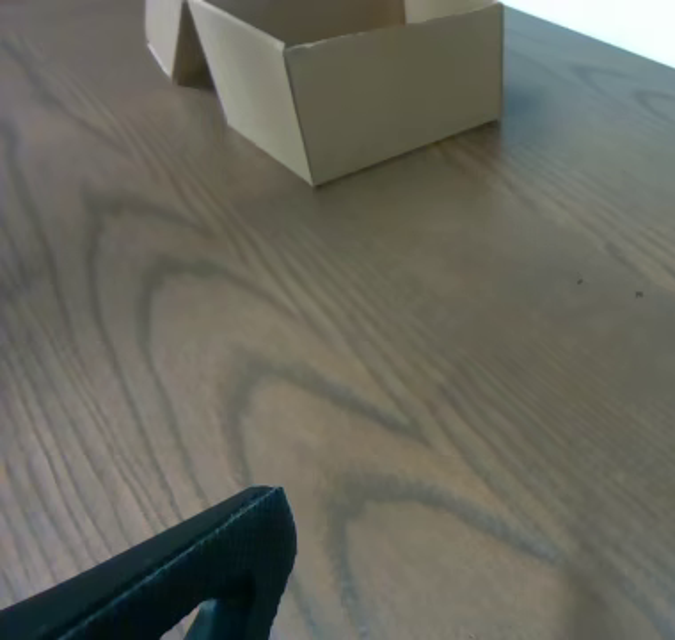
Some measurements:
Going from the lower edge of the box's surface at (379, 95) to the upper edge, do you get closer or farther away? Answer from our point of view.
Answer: Closer.
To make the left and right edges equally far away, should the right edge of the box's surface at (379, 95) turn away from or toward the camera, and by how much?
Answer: Turn it 36 degrees toward the camera.
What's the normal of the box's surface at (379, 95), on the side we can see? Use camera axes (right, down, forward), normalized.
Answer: (0.53, 0.55, -0.65)
